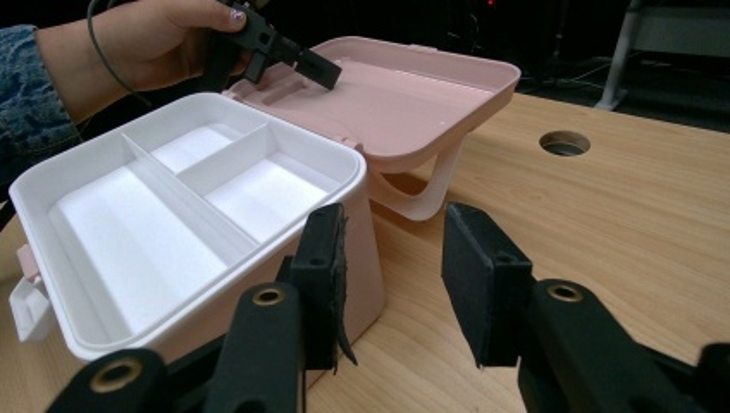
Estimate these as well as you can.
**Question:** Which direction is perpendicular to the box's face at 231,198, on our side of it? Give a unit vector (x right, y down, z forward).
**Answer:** [-0.11, -0.76, -0.63]

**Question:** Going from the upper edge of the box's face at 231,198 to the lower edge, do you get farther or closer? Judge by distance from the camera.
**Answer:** Closer.

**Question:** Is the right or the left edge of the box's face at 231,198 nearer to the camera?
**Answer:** Right.

